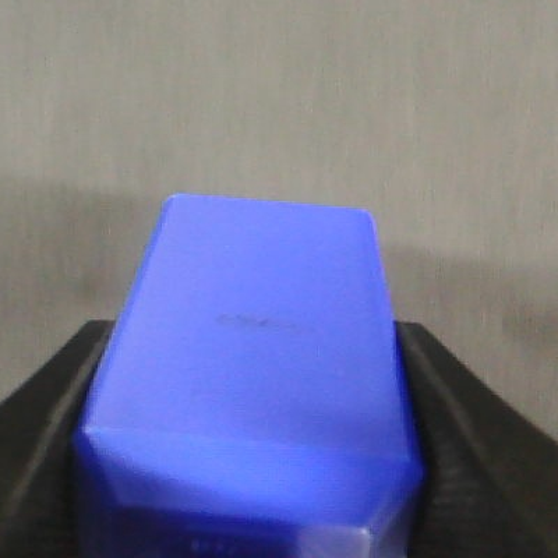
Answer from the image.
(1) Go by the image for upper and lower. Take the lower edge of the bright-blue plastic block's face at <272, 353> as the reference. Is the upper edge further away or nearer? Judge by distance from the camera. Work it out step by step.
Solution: Normal (right, down, forward): (0.07, -0.84, -0.54)
Result: Further away.
